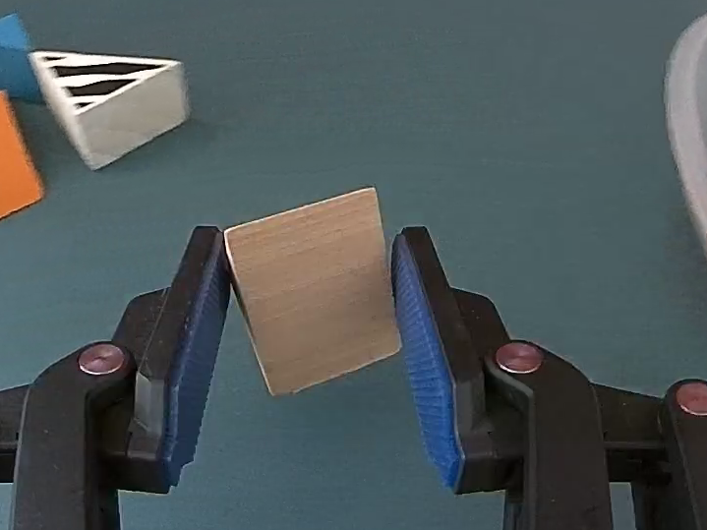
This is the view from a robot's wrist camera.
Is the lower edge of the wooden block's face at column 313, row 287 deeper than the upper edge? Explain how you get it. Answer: Normal (right, down, forward): (0.29, 0.43, -0.85)
Result: Yes
